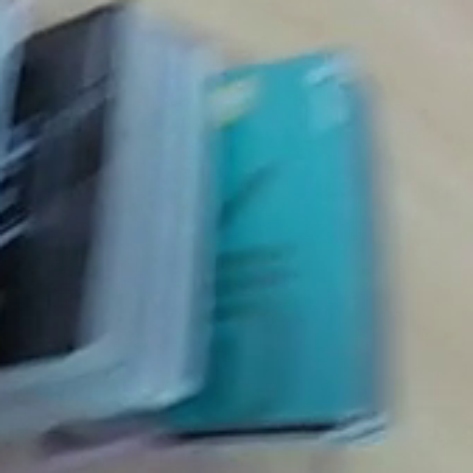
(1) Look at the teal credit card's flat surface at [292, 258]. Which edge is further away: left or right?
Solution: left
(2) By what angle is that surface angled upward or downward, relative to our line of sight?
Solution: up by 39°
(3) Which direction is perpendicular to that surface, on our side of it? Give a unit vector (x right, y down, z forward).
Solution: (-0.30, -0.61, -0.73)
